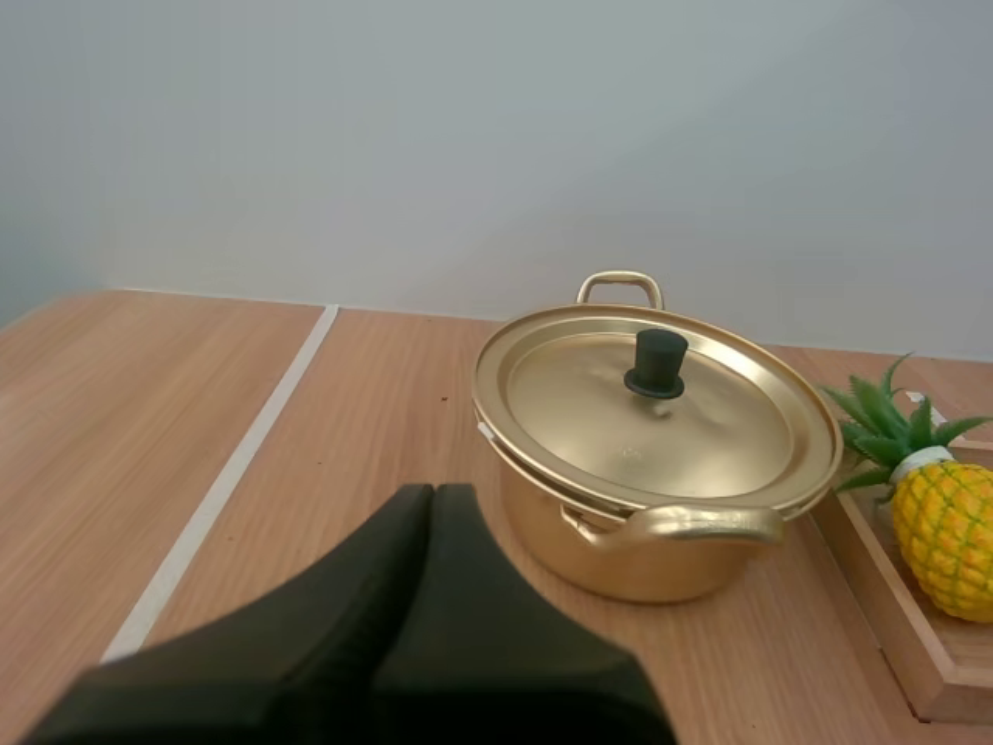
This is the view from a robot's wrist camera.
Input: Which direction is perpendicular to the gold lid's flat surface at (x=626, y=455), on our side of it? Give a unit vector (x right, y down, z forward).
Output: (0.08, -0.84, -0.53)
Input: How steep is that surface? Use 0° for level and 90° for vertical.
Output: 1 degree
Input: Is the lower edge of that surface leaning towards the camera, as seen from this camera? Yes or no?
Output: Yes
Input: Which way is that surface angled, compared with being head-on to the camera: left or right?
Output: Right
